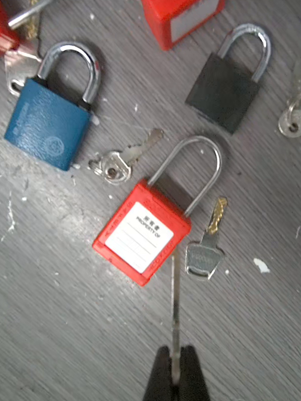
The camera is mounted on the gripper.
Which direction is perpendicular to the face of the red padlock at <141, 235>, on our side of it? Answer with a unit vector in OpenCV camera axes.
[-0.10, 0.21, -0.97]
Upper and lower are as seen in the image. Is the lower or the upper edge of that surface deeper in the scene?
The lower edge
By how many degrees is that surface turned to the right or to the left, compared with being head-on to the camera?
8° to the left
